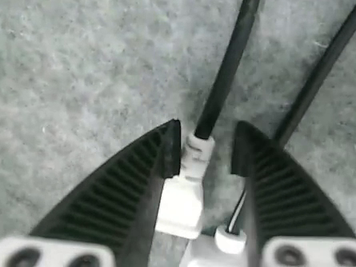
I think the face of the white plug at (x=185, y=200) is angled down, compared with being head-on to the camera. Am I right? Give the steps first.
Normal (right, down, forward): x=-0.05, y=0.42, z=-0.90
Result: Yes

